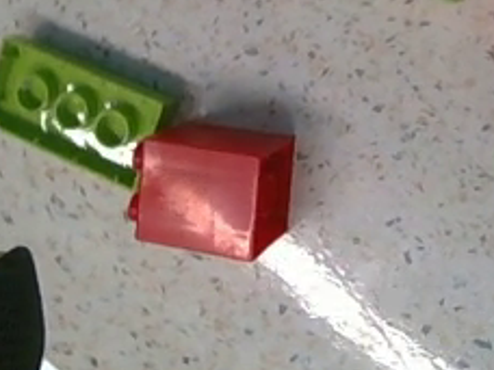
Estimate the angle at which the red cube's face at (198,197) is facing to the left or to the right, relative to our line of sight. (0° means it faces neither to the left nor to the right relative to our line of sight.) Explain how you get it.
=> Normal (right, down, forward): [-0.36, 0.20, -0.91]
Result: to the left by 25°
